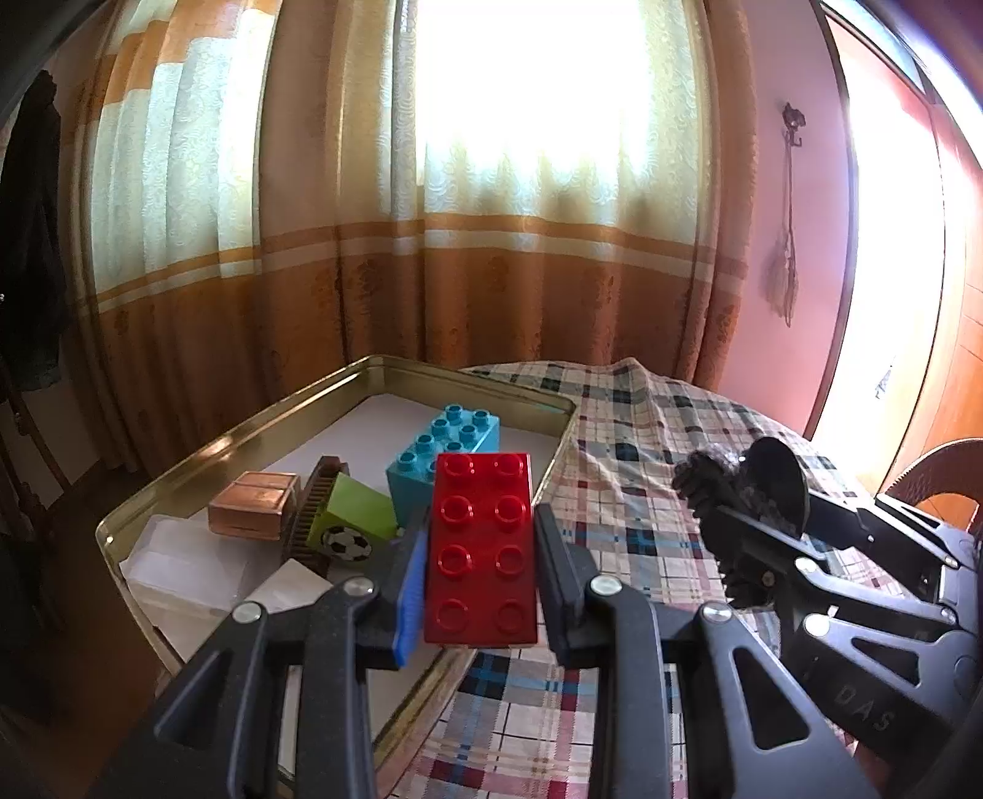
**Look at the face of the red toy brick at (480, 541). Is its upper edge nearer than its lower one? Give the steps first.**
Normal (right, down, forward): x=0.02, y=-0.66, z=-0.75
Result: no

